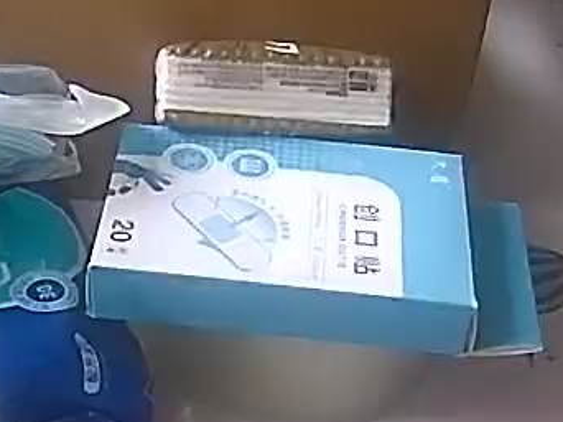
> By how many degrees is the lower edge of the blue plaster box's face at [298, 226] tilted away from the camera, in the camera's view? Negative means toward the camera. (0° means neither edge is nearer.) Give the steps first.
Normal (right, down, forward): (0.07, -0.76, -0.64)
Result: -49
